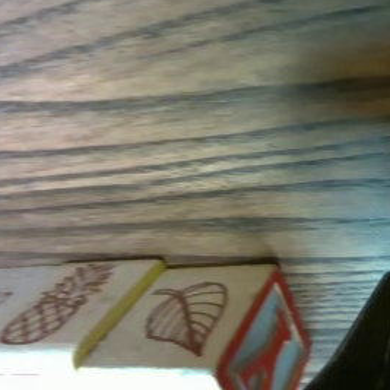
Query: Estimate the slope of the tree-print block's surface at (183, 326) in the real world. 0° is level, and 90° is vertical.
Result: 88 degrees
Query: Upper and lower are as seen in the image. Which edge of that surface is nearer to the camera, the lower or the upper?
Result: lower
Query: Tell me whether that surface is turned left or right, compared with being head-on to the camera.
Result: left
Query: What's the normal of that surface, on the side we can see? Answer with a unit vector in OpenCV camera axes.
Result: (-0.32, -0.86, -0.38)
